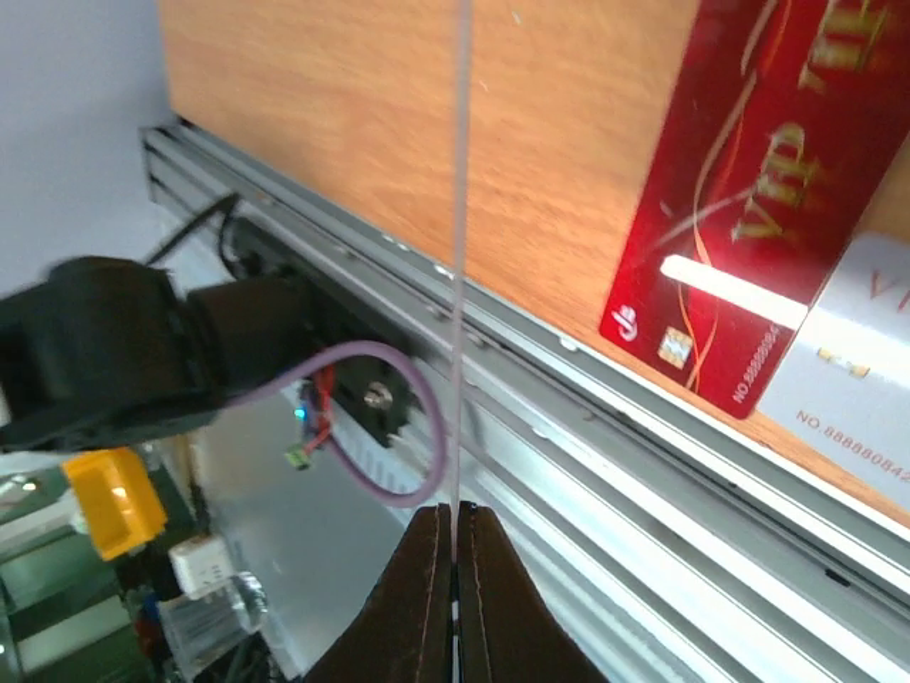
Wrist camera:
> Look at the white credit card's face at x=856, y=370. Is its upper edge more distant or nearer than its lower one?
nearer
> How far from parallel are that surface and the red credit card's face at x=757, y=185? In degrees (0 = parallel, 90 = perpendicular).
1 degree
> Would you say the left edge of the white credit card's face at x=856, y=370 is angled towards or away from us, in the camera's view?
away from us
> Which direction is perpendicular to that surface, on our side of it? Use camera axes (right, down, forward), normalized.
x=-0.74, y=0.27, z=-0.62
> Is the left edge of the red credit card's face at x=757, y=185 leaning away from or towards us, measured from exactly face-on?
away from us
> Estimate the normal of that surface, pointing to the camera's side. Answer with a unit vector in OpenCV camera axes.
x=-0.75, y=0.27, z=-0.61
